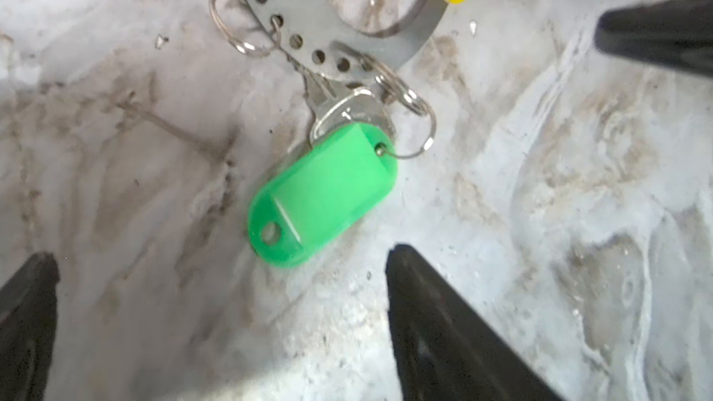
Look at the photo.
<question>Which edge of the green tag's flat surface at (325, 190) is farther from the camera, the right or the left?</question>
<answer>Right</answer>
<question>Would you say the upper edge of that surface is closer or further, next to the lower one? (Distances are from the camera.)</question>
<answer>Closer</answer>
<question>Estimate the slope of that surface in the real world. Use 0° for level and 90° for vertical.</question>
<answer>2°</answer>
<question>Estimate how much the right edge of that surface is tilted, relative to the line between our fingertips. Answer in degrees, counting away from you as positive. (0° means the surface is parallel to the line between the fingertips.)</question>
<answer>8</answer>
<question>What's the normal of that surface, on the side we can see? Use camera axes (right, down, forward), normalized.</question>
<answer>(0.42, 0.15, -0.90)</answer>
